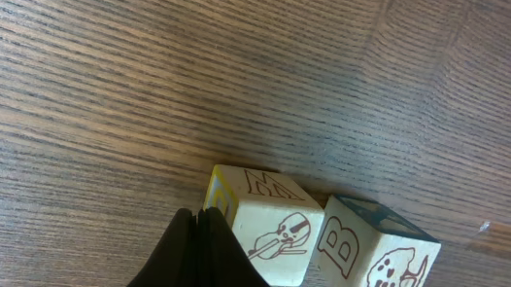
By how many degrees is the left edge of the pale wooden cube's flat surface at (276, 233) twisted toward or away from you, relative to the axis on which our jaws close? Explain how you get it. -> Normal (right, down, forward): (0.31, 0.27, -0.91)
Line between the fingertips: (0.99, 0.00, 0.17)
Result: Toward me by 9°.
